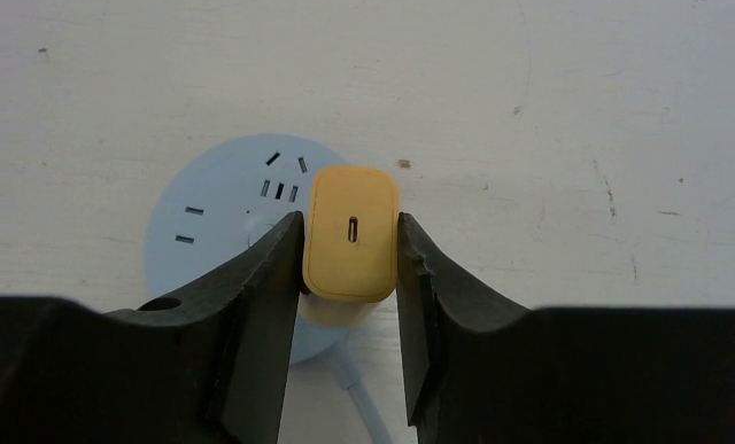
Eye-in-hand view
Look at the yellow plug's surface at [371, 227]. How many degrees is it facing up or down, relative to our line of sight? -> up by 18°
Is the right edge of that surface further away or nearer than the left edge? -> further away
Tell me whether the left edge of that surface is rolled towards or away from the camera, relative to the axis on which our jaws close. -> towards the camera
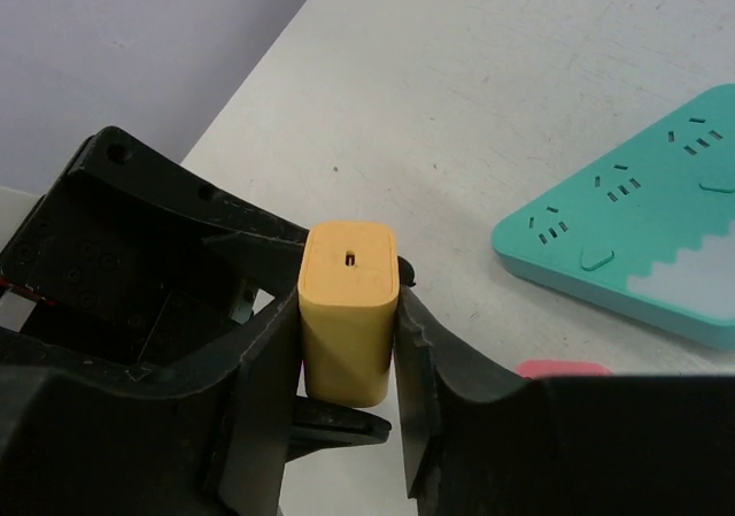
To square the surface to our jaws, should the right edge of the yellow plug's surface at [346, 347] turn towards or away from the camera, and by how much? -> turn it away from the camera by 1°
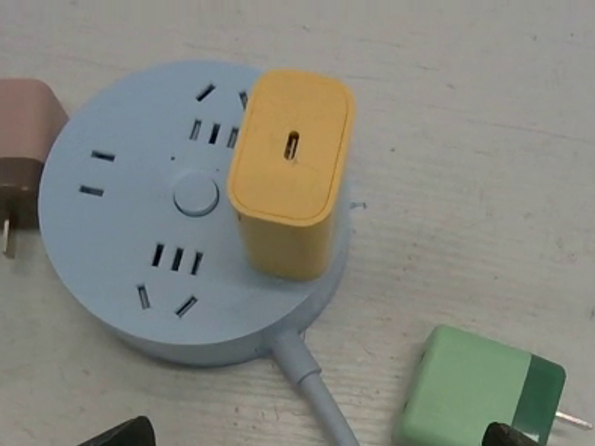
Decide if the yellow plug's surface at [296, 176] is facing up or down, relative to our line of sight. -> up
